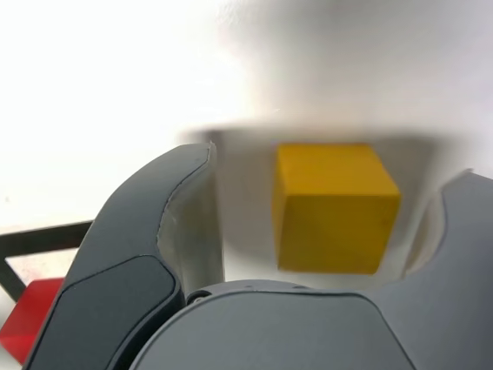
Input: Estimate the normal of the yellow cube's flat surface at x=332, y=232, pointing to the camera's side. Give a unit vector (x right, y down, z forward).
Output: [-0.01, 0.49, -0.87]
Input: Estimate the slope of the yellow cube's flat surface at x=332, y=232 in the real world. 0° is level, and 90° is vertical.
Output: 5°
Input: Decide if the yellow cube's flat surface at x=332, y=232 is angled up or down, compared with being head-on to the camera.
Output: down
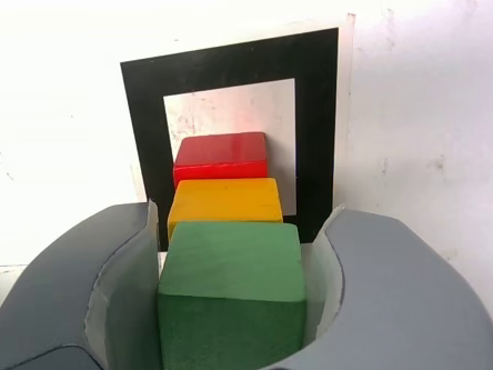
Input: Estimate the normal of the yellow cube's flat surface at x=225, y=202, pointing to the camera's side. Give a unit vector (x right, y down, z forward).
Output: [-0.04, -0.90, -0.44]
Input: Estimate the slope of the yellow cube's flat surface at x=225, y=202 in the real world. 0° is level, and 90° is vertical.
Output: 87°
